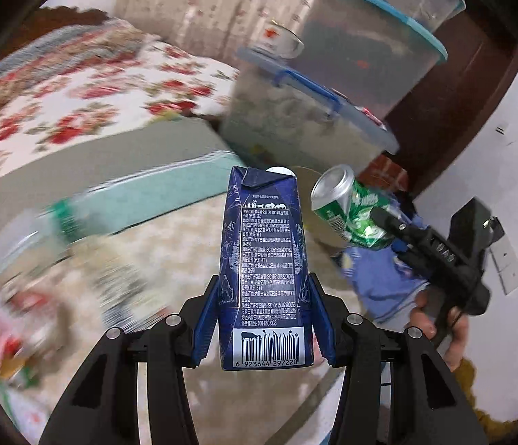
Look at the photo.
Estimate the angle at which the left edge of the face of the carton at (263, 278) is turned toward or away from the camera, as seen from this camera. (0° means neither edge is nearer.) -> toward the camera by 8°
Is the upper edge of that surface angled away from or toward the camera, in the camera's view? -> away from the camera
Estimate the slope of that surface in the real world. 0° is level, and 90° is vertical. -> 20°
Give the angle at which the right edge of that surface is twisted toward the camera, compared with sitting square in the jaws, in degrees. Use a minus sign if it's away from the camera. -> -7
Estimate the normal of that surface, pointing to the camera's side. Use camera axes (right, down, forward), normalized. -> (0.11, -0.51, -0.85)
